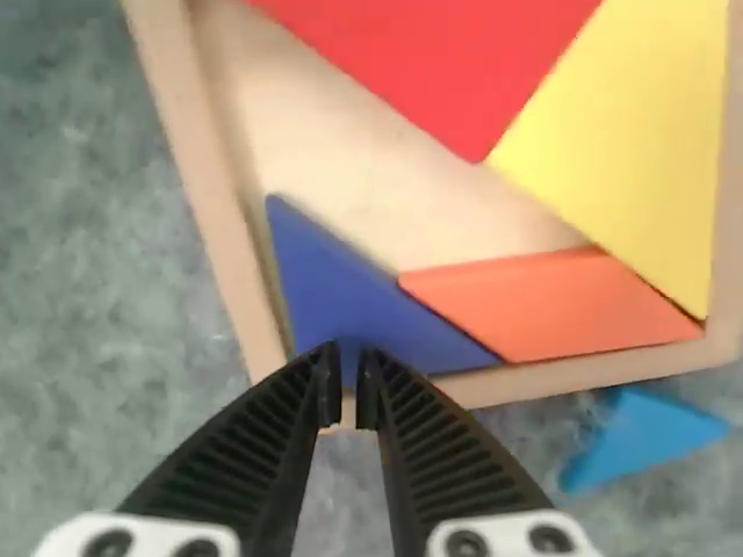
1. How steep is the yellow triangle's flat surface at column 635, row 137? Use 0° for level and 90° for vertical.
2°
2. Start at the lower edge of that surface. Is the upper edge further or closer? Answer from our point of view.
closer
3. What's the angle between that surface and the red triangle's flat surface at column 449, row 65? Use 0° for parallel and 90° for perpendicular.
2°
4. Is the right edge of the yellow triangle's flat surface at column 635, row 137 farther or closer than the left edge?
farther
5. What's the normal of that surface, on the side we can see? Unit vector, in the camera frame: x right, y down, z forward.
[0.09, 0.40, -0.91]
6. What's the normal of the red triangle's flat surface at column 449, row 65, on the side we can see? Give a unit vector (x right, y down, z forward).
[0.05, 0.40, -0.92]
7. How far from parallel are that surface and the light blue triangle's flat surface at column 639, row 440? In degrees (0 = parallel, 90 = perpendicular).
5°
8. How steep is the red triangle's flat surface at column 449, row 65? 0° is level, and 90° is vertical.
0°
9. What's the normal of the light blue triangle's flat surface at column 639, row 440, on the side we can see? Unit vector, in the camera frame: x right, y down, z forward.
[-0.01, 0.33, -0.94]
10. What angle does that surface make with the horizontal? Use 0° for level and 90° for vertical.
6°
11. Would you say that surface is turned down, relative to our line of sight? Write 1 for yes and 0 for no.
1
